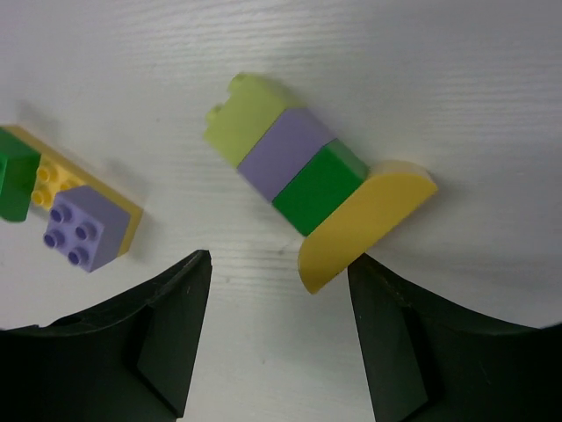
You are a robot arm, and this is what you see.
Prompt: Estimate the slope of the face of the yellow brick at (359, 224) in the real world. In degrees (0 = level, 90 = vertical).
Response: 4°

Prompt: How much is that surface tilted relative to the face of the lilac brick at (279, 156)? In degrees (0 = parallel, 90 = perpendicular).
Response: 7°

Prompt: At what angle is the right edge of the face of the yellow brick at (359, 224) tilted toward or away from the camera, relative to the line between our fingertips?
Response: 12° toward the camera

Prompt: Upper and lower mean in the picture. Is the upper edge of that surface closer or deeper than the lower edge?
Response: closer

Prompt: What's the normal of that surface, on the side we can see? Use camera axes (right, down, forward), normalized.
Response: x=-0.22, y=0.32, z=-0.92

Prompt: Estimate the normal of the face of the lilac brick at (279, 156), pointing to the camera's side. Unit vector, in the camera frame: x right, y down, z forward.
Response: x=-0.29, y=0.23, z=-0.93

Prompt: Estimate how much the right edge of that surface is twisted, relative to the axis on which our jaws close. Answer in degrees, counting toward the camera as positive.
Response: 17

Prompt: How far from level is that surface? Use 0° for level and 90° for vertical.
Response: 3°

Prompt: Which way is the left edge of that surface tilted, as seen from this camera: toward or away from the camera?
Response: away from the camera

